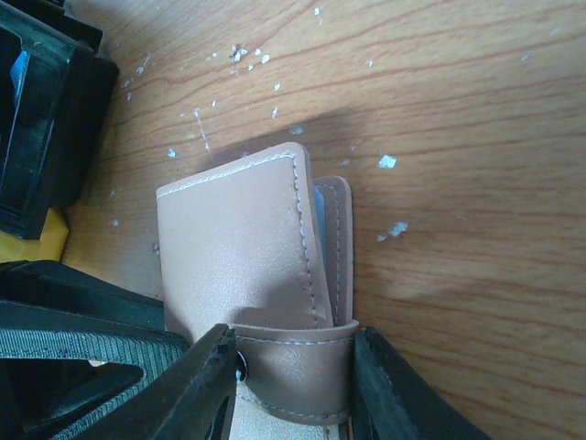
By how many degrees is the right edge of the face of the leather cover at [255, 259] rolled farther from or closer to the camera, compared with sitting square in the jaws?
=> 38 deg closer
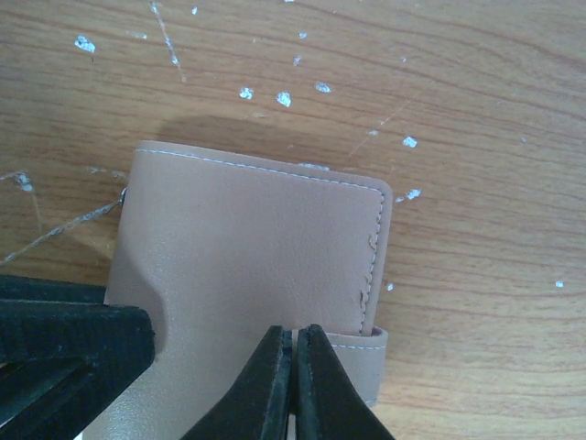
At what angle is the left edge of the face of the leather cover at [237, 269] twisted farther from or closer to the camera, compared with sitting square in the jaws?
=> 9 deg closer
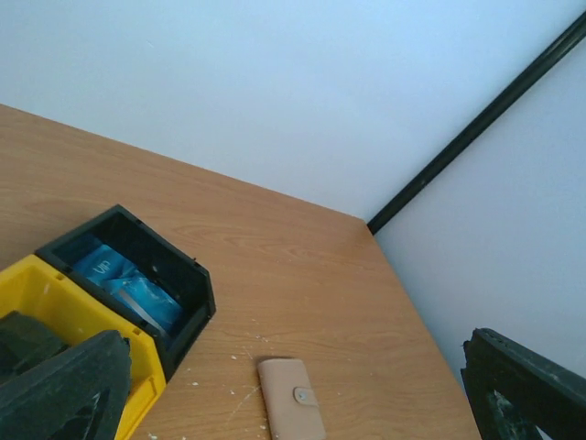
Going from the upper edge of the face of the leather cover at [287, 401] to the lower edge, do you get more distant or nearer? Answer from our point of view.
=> nearer
